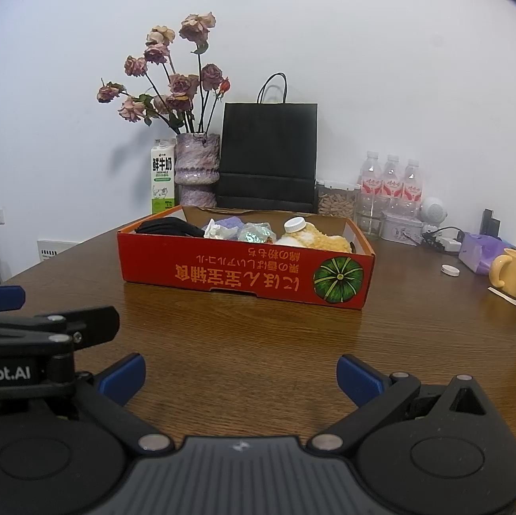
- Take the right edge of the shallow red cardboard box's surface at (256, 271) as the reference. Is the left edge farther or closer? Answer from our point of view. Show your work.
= Normal (right, down, forward): x=-0.16, y=0.36, z=-0.92
Result: farther
